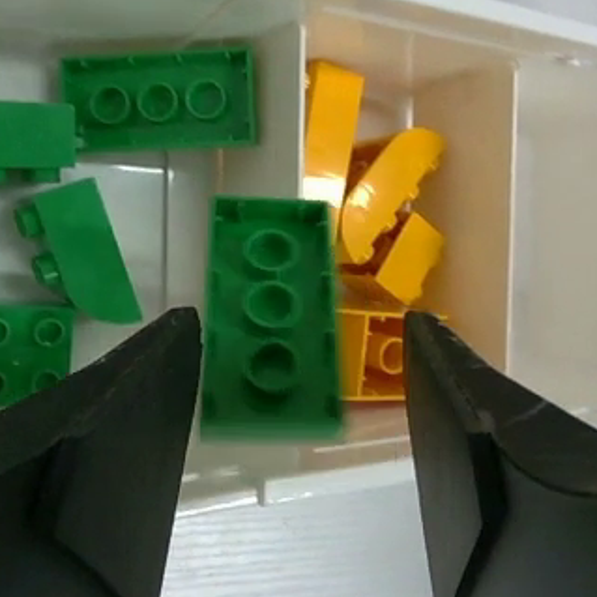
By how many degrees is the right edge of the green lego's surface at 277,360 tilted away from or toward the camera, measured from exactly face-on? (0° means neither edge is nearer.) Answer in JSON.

{"direction": "away", "degrees": 1}

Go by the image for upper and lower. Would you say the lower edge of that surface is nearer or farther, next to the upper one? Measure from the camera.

nearer

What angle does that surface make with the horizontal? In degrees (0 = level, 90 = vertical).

39 degrees

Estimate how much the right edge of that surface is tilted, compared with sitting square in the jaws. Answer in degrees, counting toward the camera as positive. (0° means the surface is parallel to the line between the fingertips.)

-6

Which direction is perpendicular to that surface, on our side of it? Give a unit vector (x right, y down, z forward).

[0.05, -0.46, -0.89]

